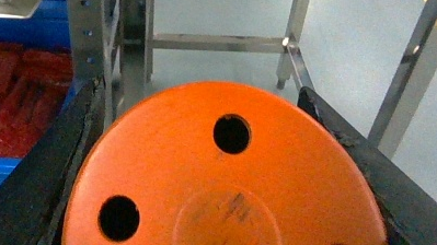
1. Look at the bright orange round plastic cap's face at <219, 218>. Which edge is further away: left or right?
the right edge
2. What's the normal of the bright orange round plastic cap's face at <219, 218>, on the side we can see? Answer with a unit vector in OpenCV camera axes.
x=0.16, y=-0.11, z=-0.98
